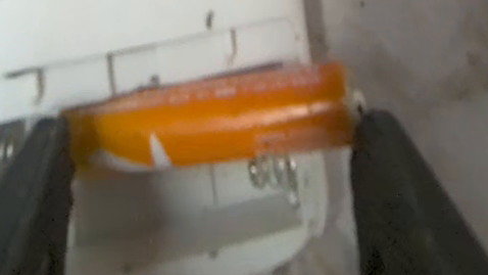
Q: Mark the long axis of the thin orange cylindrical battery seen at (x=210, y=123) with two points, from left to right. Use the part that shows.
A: (x=66, y=148) and (x=350, y=99)
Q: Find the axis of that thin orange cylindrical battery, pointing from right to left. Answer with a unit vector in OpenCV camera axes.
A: (-0.98, 0.15, 0.12)
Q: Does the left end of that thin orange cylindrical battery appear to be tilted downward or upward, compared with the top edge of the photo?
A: down
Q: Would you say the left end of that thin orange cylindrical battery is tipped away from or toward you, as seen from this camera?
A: away
